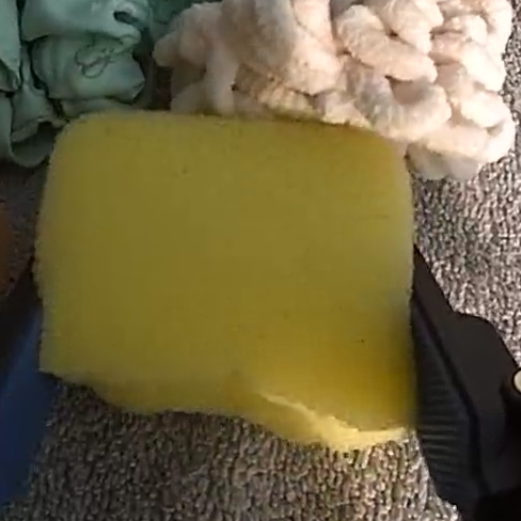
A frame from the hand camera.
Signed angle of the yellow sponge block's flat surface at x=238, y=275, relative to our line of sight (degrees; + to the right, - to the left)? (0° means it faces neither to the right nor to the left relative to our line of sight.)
5
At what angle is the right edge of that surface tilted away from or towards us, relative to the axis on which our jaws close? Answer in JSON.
{"direction": "away", "degrees": 3}
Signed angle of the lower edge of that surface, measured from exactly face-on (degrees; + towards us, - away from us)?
19
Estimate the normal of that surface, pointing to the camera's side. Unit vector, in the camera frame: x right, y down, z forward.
[0.10, -0.35, -0.93]
